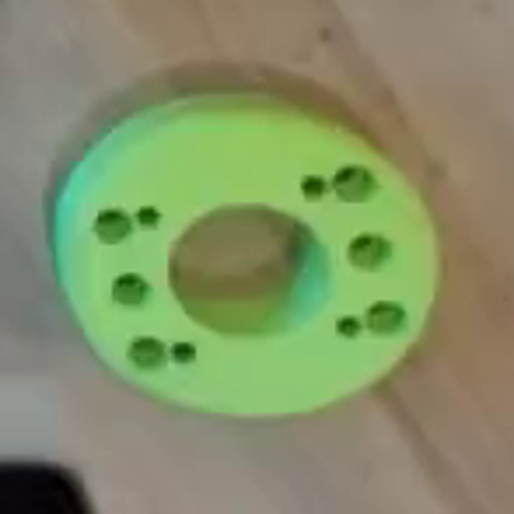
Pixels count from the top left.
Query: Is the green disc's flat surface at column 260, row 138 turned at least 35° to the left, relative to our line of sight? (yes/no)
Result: No.
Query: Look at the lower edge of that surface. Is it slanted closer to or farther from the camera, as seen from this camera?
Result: Farther.
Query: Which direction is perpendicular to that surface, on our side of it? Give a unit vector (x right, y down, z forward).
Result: (0.26, 0.43, -0.86)
